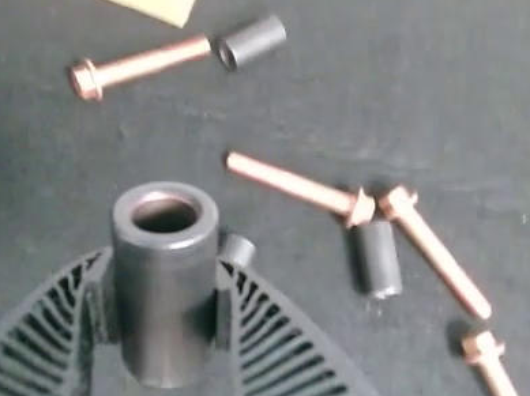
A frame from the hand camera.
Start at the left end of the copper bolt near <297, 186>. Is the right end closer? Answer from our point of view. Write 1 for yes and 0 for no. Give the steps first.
Ends: right <373, 215>; left <226, 159>
Axis, left to right (right, down, forward): [0.93, 0.36, 0.13]
Result: 0
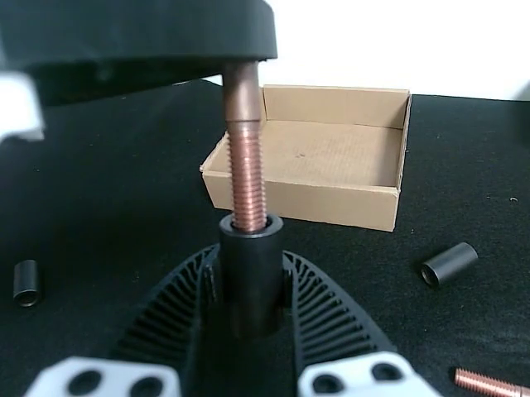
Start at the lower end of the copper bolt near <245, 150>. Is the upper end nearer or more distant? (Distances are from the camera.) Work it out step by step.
Ends: upper <238, 63>; lower <251, 232>
Axis, lower to upper (right, down, forward): [-0.06, -0.94, -0.33]
Result: nearer
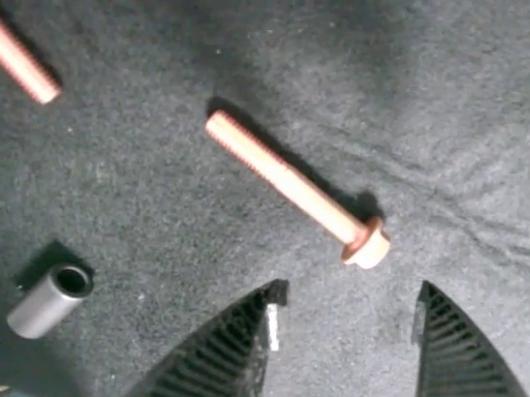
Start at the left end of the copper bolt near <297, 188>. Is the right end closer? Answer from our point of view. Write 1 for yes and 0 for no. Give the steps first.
Ends: right <384, 257>; left <208, 116>
Axis, left to right (right, down, forward): [0.78, 0.61, 0.10]
Result: 0
